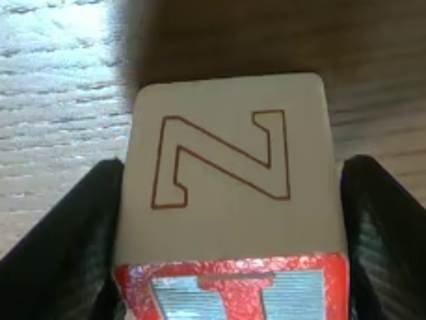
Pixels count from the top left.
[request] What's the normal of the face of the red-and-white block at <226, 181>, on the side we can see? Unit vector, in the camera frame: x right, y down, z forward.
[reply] (-0.12, -0.44, -0.89)
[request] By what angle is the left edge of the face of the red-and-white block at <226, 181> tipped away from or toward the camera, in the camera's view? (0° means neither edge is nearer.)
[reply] 6 degrees away from the camera
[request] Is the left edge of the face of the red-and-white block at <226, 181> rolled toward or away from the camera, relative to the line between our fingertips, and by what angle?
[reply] 6 degrees away from the camera
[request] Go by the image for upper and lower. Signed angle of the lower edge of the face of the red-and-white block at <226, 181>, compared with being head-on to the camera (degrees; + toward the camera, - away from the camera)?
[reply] 25
